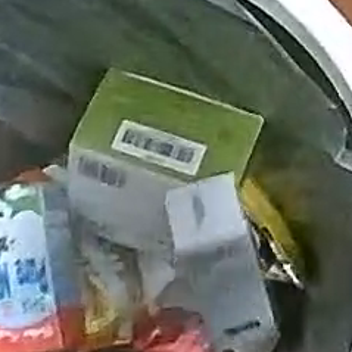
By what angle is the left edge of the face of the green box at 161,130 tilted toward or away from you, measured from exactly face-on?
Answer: toward by 2°
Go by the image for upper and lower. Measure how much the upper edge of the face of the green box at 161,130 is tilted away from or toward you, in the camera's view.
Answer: away by 26°
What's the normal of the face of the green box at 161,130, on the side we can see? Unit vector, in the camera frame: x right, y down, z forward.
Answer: (0.05, -0.39, -0.92)
